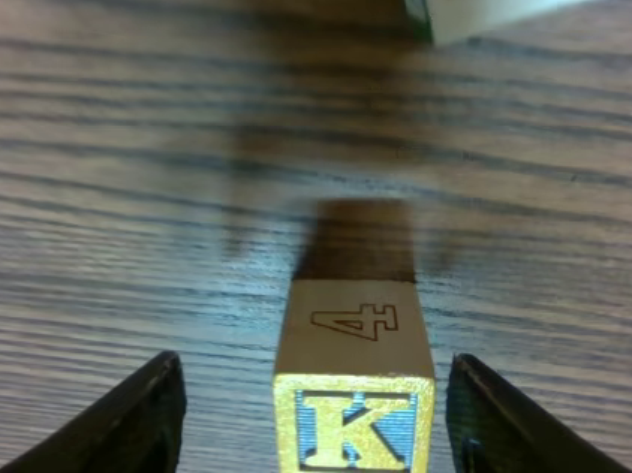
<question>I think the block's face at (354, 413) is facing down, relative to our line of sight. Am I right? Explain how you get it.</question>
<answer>Normal (right, down, forward): [-0.04, 0.43, -0.90]
Result: yes</answer>
